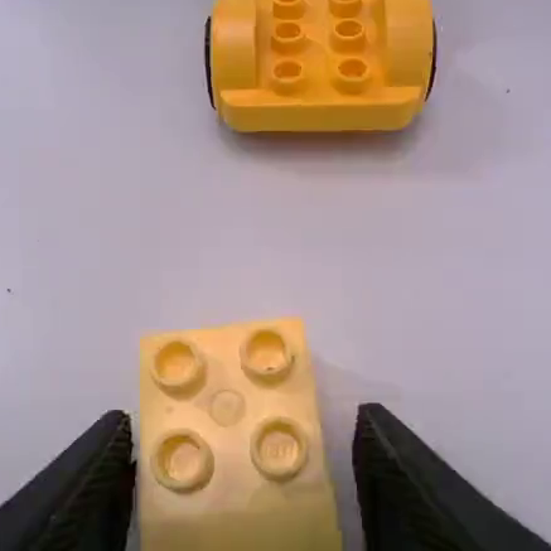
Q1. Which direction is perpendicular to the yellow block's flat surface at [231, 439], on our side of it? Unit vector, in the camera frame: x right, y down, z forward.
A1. x=0.03, y=-0.46, z=-0.89

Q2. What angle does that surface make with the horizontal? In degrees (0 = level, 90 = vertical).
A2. 3°

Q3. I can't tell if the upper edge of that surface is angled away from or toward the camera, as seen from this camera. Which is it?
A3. away from the camera

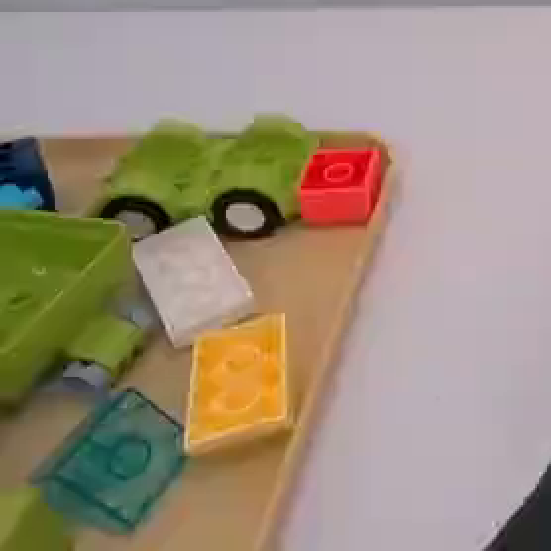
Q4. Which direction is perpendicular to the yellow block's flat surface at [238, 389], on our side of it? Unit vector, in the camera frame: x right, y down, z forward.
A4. x=-0.23, y=-0.71, z=-0.67

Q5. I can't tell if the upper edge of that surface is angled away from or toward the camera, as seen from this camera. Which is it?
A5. away from the camera

